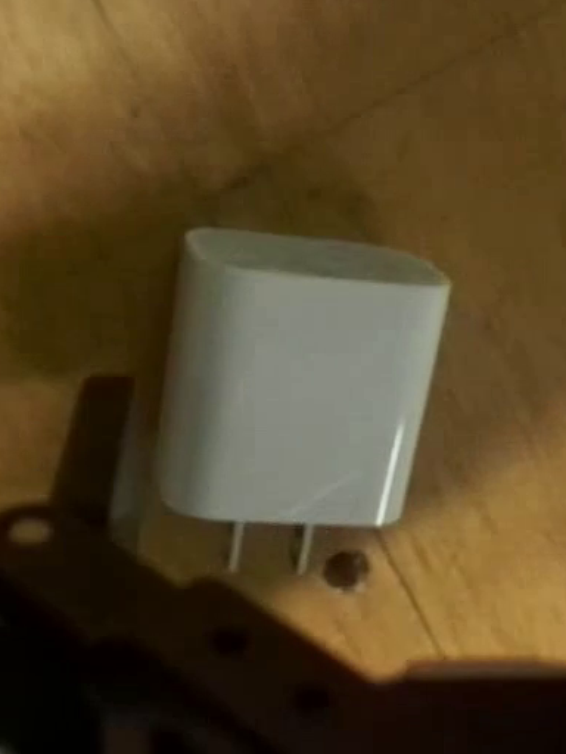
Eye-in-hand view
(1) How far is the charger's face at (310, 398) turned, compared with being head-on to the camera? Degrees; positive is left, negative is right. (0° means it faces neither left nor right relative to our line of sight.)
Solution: -11
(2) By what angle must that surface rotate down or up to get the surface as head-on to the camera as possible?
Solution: Turn it 19 degrees up
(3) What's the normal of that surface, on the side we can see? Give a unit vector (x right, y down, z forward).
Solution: [0.16, 0.30, -0.94]
